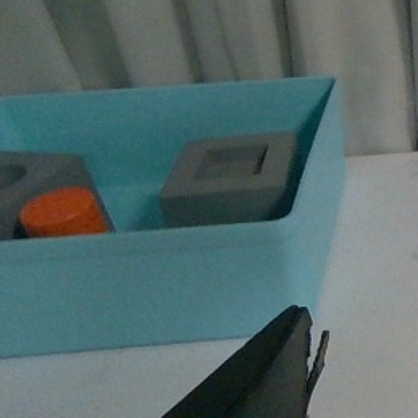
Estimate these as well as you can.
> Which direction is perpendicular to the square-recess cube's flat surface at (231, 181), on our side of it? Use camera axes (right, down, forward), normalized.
[-0.22, -0.81, -0.54]
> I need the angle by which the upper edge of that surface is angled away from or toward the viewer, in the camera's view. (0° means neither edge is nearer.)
away from the viewer by 58 deg
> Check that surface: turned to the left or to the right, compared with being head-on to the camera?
to the left
